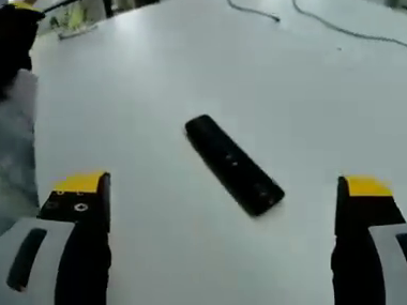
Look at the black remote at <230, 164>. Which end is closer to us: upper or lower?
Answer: The lower end
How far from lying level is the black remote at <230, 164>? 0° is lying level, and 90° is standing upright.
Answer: 1°
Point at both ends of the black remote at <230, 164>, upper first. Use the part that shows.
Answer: <192, 118> and <270, 208>
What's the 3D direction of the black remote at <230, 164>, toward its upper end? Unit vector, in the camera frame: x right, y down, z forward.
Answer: x=-0.49, y=-0.68, z=0.55
